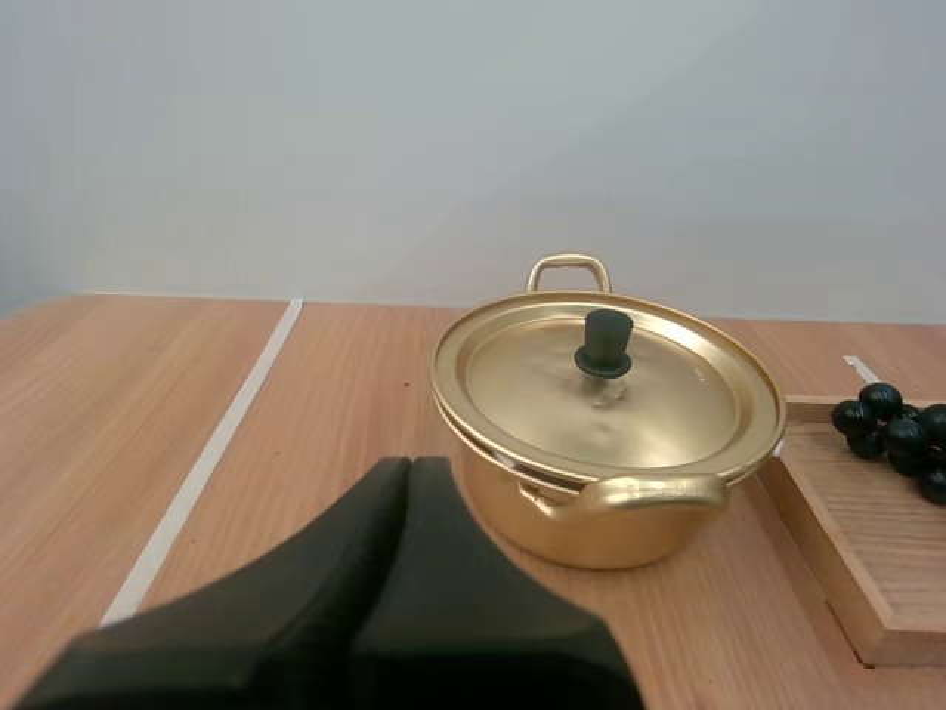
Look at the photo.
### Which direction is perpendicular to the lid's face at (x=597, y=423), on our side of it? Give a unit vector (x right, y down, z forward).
(0.04, -0.85, -0.52)

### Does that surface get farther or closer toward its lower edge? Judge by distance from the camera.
Closer

